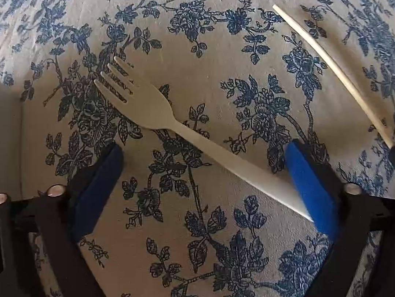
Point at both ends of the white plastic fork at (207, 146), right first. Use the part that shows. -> (318, 211) and (101, 70)
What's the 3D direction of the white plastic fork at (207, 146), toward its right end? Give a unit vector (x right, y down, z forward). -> x=0.82, y=0.56, z=-0.13
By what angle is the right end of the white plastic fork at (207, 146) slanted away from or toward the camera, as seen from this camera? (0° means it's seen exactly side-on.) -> 8° toward
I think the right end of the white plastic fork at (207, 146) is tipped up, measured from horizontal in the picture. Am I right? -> no
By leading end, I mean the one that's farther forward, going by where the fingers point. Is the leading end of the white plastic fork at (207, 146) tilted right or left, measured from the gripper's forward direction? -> left
